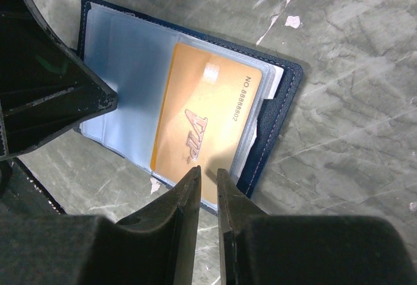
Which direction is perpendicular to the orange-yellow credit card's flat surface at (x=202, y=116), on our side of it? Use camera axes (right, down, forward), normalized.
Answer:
x=-0.45, y=0.22, z=-0.86
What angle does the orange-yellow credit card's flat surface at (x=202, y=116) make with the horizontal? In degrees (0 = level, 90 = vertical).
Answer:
2 deg.
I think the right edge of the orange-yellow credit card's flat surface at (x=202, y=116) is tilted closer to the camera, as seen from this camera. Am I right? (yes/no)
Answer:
Yes.
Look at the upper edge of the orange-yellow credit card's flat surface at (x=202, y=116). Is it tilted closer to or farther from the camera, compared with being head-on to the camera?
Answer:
Closer.
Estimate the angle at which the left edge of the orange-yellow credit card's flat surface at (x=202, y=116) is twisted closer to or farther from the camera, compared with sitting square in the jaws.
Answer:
25 deg farther.
